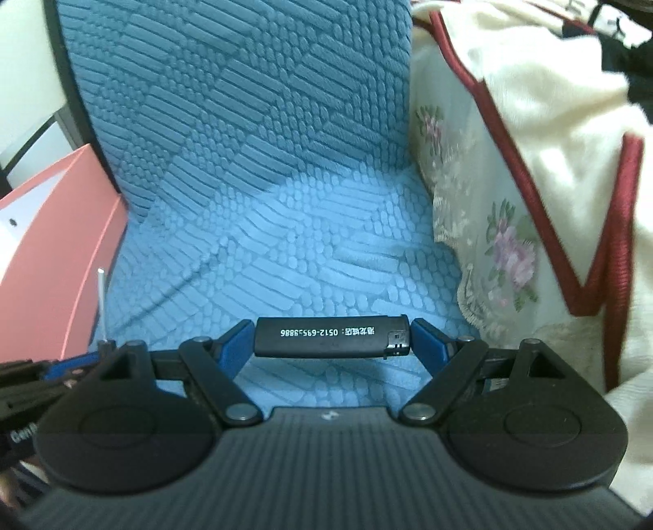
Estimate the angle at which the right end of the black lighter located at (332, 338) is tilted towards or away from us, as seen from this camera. 2° towards
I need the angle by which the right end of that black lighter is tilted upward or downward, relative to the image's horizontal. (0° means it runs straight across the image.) 2° up
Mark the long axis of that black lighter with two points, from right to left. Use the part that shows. (411, 334) and (253, 339)
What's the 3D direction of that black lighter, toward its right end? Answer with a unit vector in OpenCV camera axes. [1.00, -0.04, -0.04]
